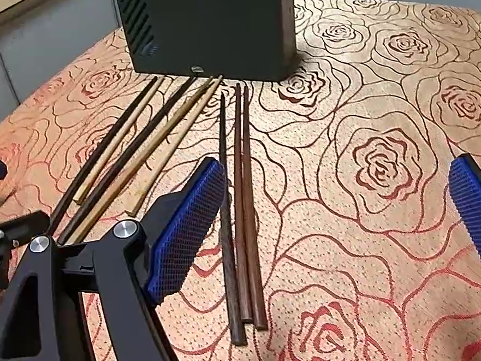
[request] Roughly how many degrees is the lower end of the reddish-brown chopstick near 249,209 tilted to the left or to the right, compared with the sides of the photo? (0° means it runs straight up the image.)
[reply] 4 degrees right.
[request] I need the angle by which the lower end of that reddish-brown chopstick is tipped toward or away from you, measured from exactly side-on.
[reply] 45 degrees toward.
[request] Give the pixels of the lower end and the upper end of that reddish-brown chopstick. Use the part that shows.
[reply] 261,330 and 245,86
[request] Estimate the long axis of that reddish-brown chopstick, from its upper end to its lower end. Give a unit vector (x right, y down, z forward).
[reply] (0.00, 0.73, -0.68)
